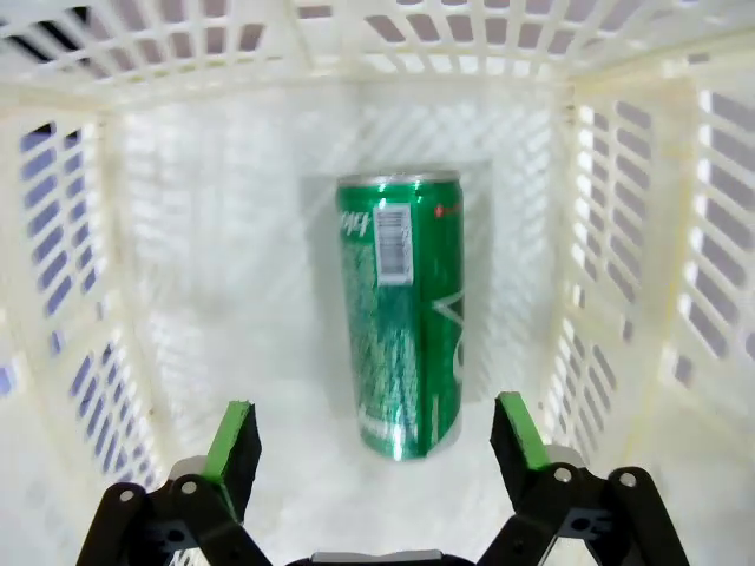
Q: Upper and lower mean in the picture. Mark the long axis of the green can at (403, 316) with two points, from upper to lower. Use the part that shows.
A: (396, 173) and (409, 459)
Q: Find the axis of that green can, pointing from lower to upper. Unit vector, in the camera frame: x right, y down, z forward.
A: [-0.06, -0.94, -0.33]
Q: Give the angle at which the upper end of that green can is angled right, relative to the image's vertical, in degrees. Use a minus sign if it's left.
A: -3
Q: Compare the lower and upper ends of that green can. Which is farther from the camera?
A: lower
